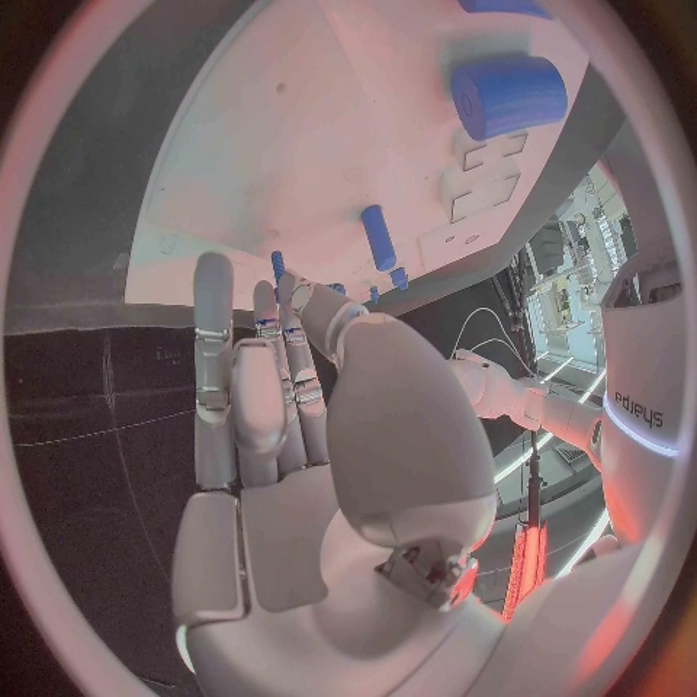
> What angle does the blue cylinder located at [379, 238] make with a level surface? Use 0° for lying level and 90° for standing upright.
86°.
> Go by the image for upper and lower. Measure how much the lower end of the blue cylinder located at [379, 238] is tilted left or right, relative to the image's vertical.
Right by 18°.
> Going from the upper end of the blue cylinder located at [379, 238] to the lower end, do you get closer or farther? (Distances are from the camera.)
Closer.
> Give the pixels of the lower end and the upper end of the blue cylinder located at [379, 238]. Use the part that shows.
[389, 269] and [368, 207]
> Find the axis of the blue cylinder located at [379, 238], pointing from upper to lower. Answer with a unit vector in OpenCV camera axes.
[0.27, 0.95, -0.13]
